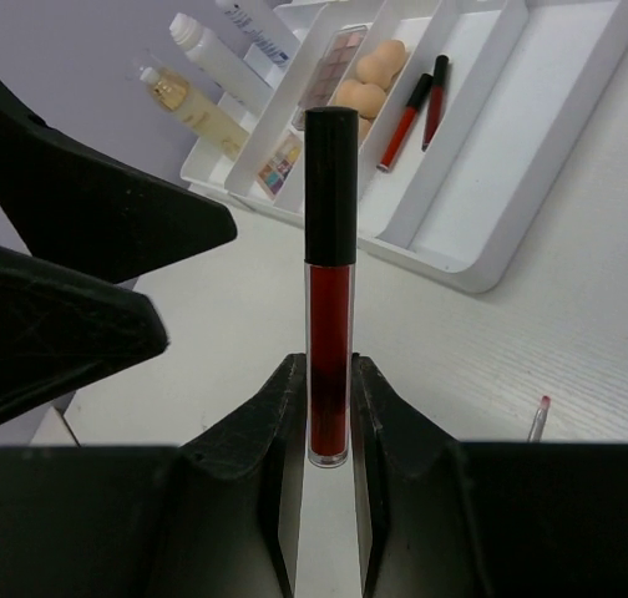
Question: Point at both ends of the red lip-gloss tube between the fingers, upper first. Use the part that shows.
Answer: (330,107) and (328,466)

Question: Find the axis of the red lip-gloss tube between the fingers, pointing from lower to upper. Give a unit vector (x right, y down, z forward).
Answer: x=-0.01, y=-0.93, z=-0.38

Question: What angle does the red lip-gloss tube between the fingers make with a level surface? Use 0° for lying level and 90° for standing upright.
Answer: 36°

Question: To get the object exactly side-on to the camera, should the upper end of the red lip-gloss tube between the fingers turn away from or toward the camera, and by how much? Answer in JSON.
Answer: {"turn": "away", "degrees": 24}

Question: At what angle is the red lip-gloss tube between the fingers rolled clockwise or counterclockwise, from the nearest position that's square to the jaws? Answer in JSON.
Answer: {"direction": "clockwise", "degrees": 1}

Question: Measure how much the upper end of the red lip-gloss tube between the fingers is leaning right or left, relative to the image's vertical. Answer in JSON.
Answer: {"direction": "none", "degrees": 0}

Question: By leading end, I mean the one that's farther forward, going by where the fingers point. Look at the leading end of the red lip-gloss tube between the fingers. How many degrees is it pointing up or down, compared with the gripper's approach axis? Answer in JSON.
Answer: {"direction": "up", "degrees": 63}

